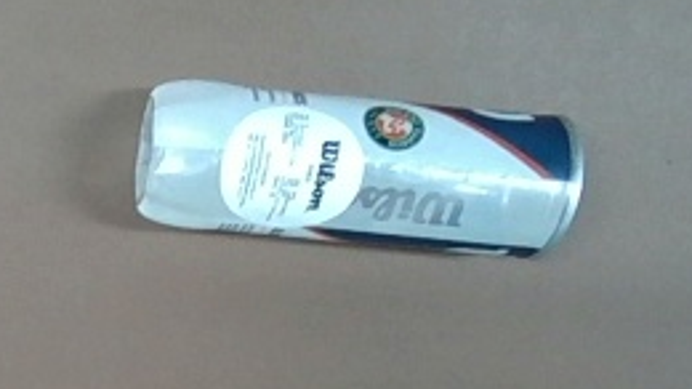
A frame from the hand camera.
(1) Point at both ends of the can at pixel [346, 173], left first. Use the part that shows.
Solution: [138, 150] and [580, 199]
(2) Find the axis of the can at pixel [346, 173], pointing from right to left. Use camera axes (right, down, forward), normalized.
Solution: (-0.94, -0.14, -0.32)
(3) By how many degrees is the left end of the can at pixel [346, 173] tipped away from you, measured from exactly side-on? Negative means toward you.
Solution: -19
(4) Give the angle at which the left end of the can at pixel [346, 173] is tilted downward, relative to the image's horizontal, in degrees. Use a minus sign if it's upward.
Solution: -6
